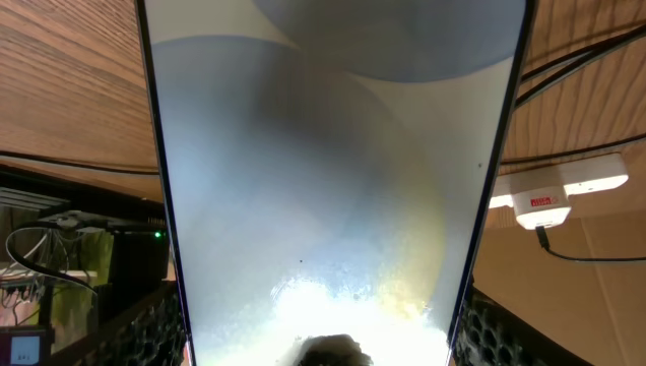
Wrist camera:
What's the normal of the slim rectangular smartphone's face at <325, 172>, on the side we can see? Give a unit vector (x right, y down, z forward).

[-0.06, 0.35, -0.93]

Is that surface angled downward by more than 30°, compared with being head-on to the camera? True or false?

false

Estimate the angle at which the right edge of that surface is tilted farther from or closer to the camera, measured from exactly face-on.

3° closer to the camera

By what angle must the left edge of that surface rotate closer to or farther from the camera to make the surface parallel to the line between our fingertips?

turn it 3° closer to the camera

